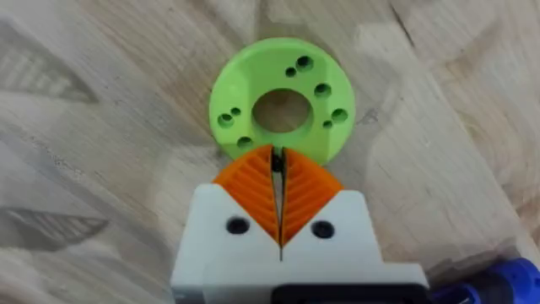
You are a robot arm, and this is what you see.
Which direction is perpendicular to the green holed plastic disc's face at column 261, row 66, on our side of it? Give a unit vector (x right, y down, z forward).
x=0.00, y=0.50, z=-0.86
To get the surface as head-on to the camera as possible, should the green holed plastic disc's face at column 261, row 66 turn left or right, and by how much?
Turn it 2° right
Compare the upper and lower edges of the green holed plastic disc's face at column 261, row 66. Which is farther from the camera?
The lower edge
